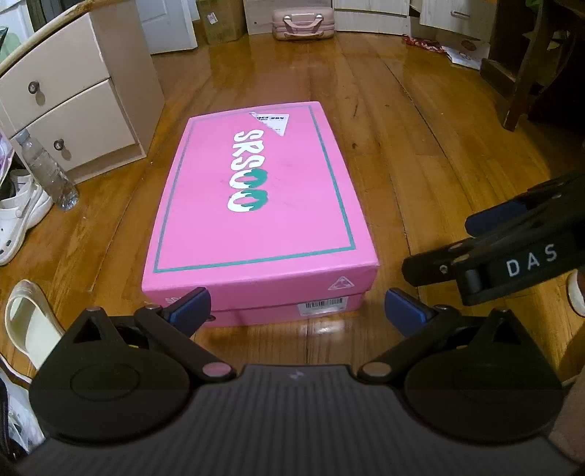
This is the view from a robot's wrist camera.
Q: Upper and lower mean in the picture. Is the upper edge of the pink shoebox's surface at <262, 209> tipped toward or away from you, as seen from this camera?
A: away from me
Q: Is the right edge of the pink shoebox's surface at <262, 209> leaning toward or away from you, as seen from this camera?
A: toward me
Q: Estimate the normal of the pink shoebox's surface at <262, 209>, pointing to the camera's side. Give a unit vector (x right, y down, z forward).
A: (-0.07, -0.58, -0.81)
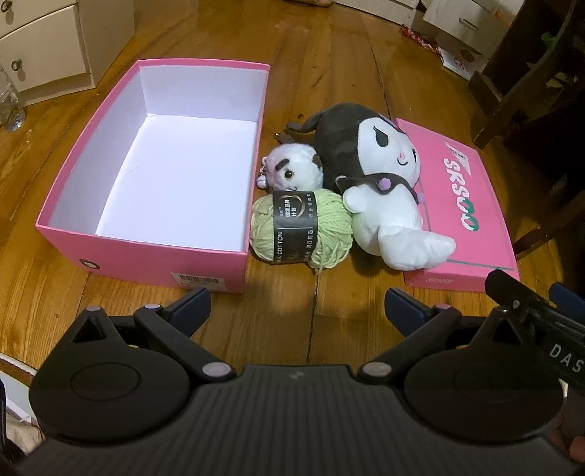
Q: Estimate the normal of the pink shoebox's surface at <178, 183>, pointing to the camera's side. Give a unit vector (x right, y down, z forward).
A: (0.19, -0.44, -0.88)
